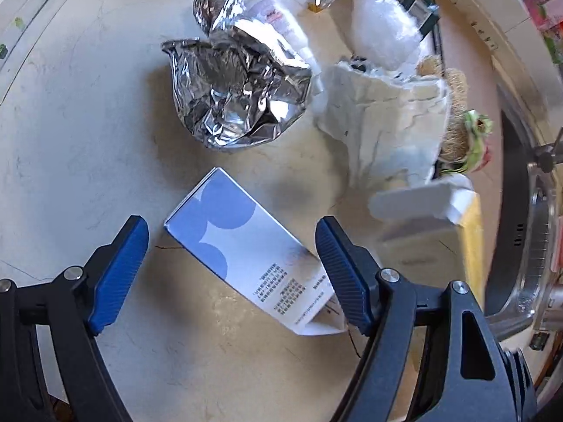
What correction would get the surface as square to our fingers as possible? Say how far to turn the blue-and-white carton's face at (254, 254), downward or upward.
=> Turn it 25° down
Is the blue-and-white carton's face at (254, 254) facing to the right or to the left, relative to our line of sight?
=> Right
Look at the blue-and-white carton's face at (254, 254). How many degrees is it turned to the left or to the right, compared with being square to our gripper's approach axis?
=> 9° right
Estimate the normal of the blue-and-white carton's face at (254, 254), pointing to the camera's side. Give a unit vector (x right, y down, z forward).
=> [0.35, 0.05, -0.94]
